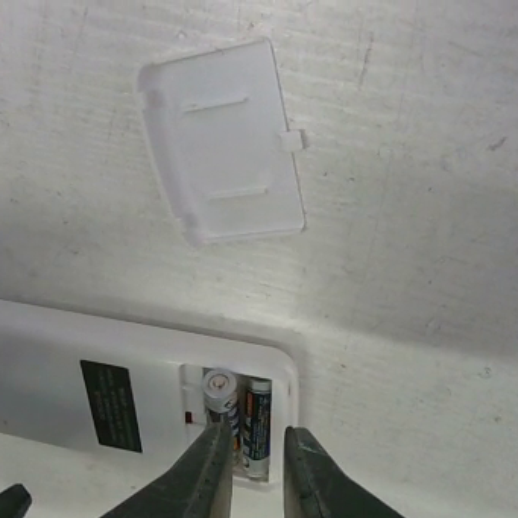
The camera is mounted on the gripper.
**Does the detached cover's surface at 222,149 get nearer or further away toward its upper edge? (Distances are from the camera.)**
Nearer.

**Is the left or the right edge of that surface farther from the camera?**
The left edge.

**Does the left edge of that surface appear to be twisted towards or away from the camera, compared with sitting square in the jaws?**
Away from the camera.

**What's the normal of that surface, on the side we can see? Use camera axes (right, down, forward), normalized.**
(-0.29, 0.41, -0.86)

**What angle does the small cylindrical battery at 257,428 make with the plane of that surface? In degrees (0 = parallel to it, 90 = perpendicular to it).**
2°.

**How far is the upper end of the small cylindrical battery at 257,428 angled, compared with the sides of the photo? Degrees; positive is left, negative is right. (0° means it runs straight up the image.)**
-2

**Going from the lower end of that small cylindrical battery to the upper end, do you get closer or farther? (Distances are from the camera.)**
Closer.

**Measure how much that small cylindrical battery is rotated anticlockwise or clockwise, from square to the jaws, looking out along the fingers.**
Clockwise by 2°.

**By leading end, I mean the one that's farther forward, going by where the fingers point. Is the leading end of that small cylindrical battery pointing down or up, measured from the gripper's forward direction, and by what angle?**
Up by 74°.

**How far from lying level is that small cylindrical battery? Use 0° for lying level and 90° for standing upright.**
2°.

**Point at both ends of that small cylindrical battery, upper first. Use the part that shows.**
258,379 and 255,479

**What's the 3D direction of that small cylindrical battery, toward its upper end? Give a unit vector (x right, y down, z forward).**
(0.03, -0.91, -0.41)

